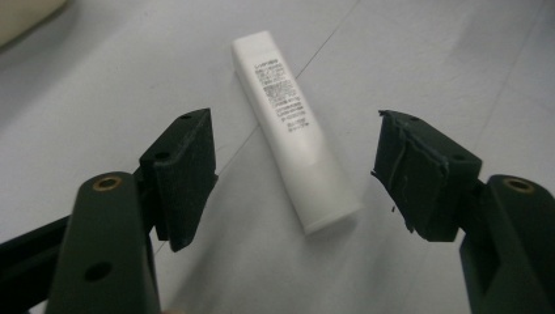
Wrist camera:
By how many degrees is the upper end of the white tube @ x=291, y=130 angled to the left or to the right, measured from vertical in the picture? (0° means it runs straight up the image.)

To the left by 25°.

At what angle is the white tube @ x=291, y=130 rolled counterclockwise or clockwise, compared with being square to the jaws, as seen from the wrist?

Counterclockwise by 27°.

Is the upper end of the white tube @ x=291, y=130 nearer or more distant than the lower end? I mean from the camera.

More distant.

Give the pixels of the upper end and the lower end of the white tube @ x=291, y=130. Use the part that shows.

x=246, y=35 and x=333, y=222

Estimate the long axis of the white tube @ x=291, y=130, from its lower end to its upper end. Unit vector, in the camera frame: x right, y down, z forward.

(-0.38, -0.88, 0.30)

